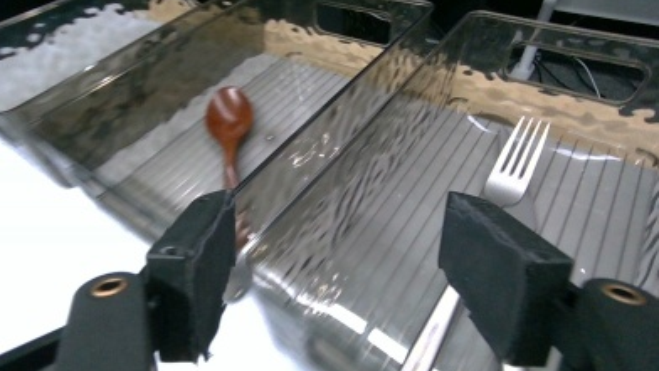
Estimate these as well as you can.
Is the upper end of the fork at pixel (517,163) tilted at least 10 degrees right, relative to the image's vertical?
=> yes
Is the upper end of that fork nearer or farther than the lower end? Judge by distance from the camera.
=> farther
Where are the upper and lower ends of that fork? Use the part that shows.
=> (538,120) and (497,204)
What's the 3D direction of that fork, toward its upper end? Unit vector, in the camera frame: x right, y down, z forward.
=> x=0.55, y=-0.62, z=0.55
